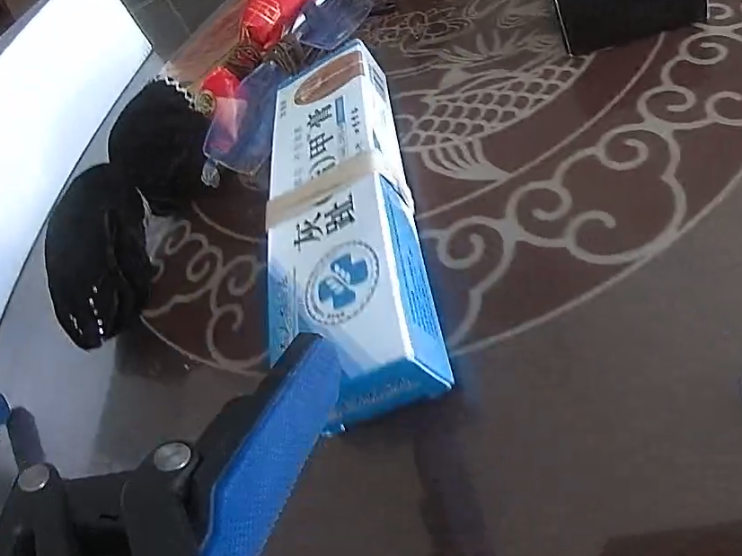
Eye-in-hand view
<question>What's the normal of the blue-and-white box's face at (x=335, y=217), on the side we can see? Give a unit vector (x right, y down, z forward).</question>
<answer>x=-0.50, y=-0.47, z=-0.72</answer>
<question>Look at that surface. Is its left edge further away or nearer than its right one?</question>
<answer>Further away</answer>
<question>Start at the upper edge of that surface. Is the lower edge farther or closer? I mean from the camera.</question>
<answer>Closer</answer>
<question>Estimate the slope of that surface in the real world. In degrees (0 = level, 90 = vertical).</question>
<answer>2 deg</answer>
